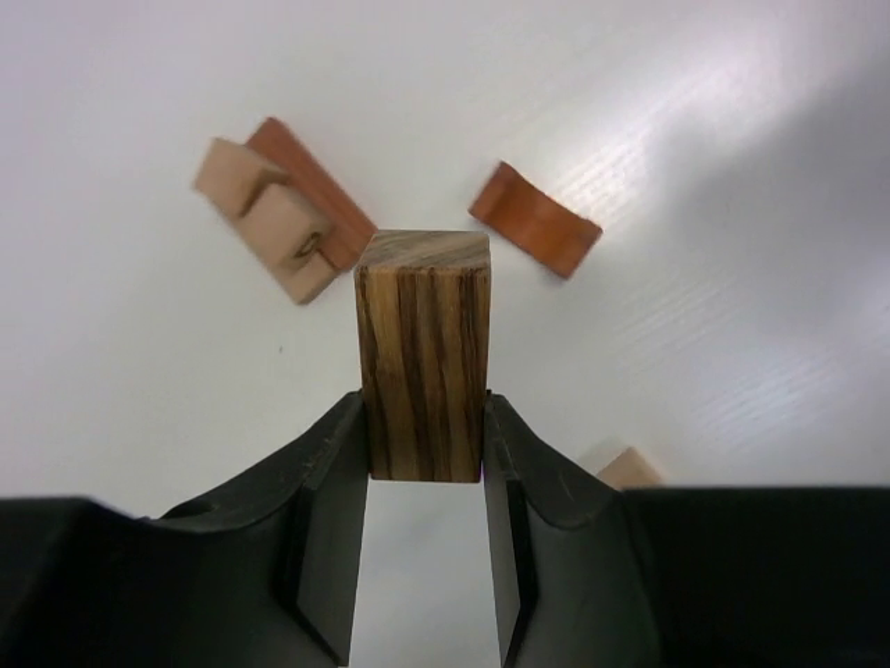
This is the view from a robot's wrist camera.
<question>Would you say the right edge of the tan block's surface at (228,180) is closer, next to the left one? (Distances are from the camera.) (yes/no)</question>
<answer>Yes.</answer>
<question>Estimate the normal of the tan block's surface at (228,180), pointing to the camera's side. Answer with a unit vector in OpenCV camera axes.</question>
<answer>(-0.22, 0.10, -0.97)</answer>
